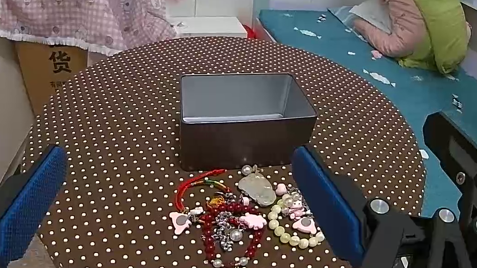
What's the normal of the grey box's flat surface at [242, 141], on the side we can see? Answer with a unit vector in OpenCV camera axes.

x=0.18, y=0.65, z=-0.74

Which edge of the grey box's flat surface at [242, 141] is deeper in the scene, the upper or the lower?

lower

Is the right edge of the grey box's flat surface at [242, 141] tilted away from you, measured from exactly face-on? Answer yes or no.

yes

